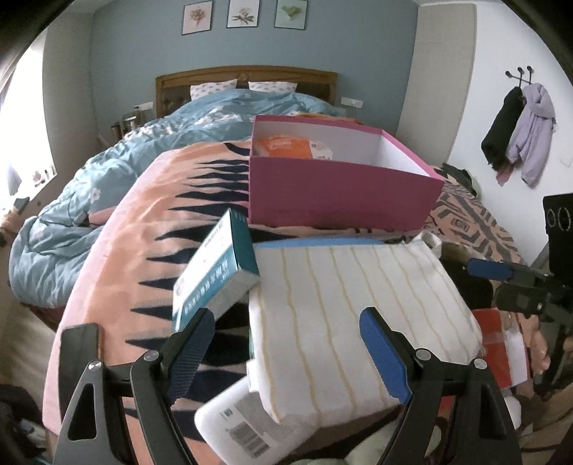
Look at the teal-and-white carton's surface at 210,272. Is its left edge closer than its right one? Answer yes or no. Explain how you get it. Normal (right, down, forward): x=-0.67, y=-0.40, z=-0.62
Result: no
